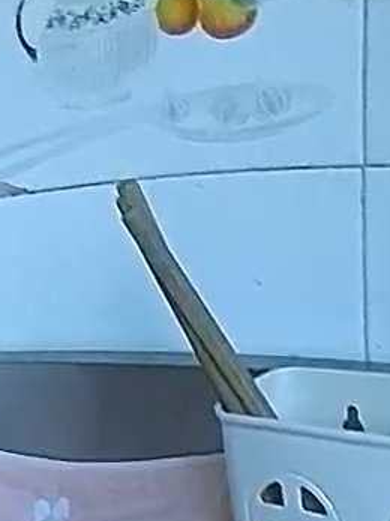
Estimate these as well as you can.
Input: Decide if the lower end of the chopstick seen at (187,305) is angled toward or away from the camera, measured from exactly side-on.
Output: Away from the camera
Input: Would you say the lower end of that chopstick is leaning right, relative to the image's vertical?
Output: Yes
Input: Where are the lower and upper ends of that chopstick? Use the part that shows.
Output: (257,427) and (118,184)
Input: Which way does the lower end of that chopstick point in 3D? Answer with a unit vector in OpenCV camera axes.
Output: (0.48, 0.85, 0.22)
